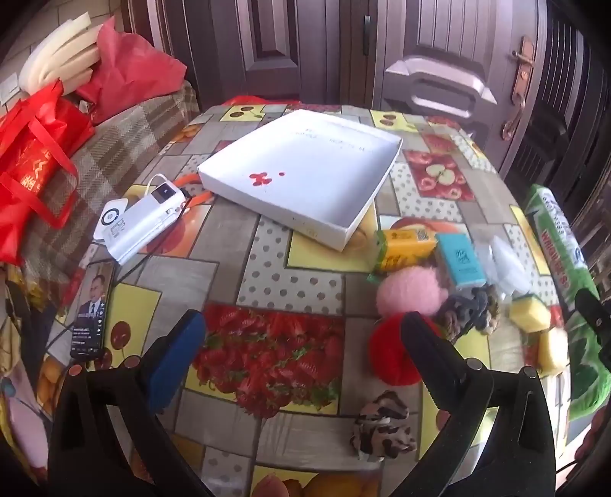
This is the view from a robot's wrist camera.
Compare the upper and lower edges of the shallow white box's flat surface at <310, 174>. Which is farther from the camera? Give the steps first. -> Normal (right, down, forward): [0.04, -0.60, -0.80]
Result: The upper edge.
